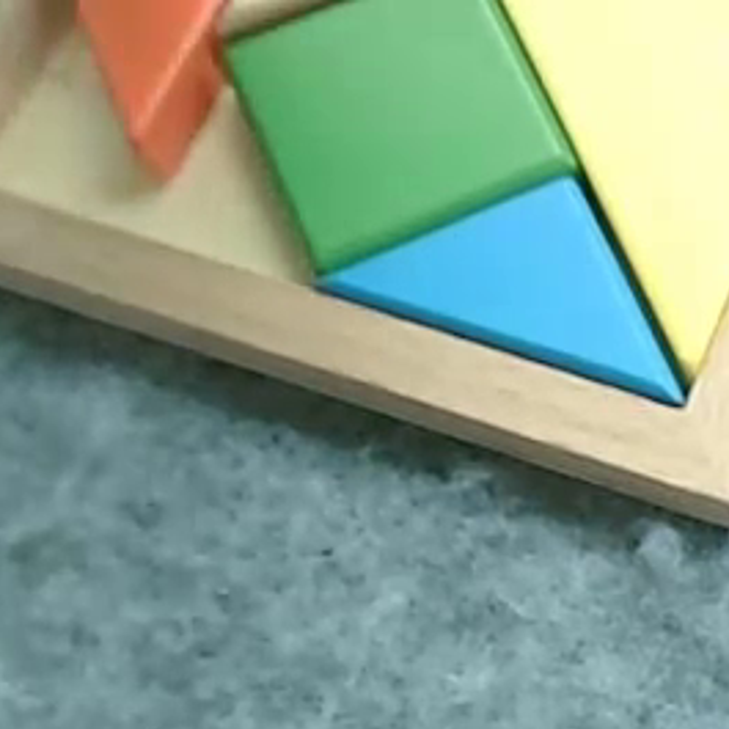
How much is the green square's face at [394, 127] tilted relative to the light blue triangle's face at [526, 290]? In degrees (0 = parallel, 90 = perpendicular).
1°
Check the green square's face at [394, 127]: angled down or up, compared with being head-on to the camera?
up
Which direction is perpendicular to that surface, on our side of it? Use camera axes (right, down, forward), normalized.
x=-0.32, y=-0.43, z=-0.85
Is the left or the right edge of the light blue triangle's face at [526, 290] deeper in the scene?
the left edge
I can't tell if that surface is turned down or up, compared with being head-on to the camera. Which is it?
up
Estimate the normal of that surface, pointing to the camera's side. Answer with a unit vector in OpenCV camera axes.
x=-0.32, y=-0.44, z=-0.84
